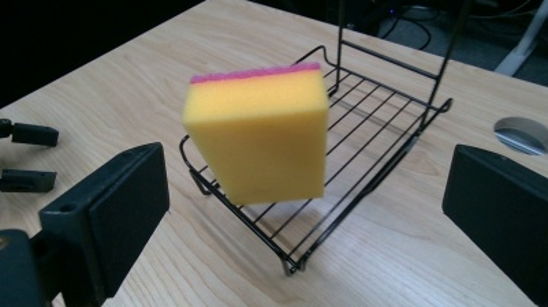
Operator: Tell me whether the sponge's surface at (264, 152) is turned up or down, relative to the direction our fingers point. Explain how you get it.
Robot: Normal (right, down, forward): (0.04, 0.86, -0.52)
Fingers: (0.02, -0.34, 0.94)
Result: down
